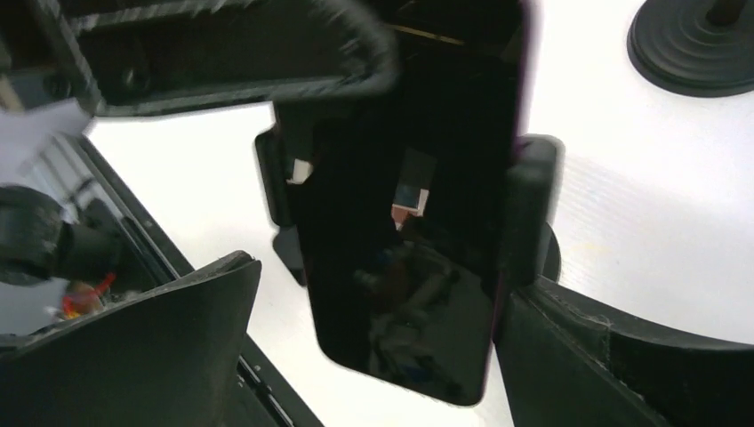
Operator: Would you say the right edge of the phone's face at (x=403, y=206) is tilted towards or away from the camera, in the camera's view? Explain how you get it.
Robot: Normal (right, down, forward): x=-0.38, y=0.47, z=-0.80
Result: towards the camera
